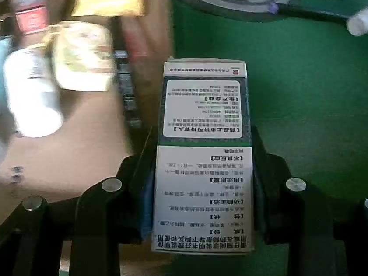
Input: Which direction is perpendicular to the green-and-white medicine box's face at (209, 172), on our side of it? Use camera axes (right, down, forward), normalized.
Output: (-0.10, -0.34, -0.94)
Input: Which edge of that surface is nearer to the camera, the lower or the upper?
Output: lower
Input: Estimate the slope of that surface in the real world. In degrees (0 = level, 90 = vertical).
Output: 15°
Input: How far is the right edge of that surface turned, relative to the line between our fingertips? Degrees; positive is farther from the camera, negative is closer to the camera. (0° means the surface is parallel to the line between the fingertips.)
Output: -3
